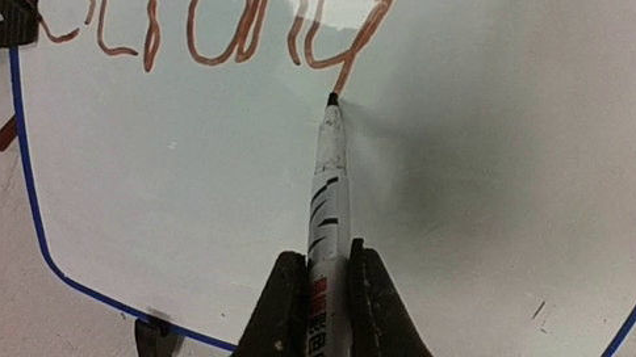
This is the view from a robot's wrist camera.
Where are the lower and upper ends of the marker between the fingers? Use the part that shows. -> x=328, y=356 and x=330, y=93
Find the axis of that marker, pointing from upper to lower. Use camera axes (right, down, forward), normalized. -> [-0.03, 0.61, -0.79]
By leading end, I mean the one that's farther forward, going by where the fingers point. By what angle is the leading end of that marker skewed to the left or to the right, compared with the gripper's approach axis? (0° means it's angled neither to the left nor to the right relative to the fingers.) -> Right by 1 degree.
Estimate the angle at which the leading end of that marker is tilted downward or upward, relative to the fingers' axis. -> Down by 6 degrees.
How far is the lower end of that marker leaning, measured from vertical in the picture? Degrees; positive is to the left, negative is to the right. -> 1
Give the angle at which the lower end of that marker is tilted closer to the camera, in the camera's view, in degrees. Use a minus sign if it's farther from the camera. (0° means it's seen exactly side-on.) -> 52
